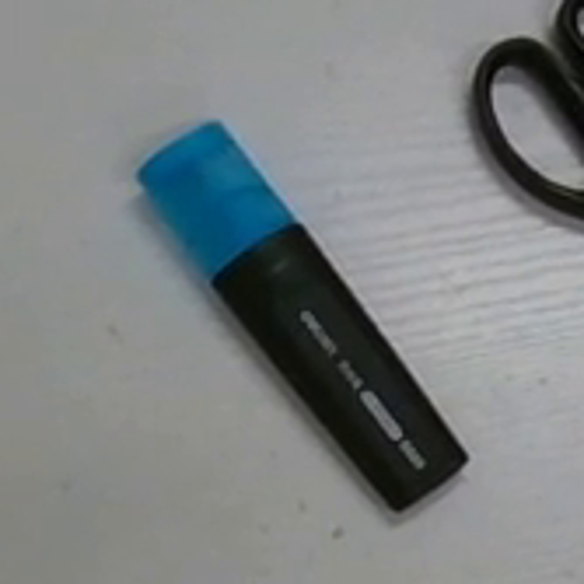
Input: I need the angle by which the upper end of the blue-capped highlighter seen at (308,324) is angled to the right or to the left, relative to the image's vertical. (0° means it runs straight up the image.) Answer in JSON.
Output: {"direction": "left", "degrees": 38}
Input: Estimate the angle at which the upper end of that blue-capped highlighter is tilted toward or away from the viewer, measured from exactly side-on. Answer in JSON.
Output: {"direction": "away", "degrees": 10}
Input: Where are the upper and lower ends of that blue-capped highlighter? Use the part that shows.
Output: (169,144) and (435,489)
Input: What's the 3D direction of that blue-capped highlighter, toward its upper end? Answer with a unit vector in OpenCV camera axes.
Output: (-0.59, -0.78, 0.20)
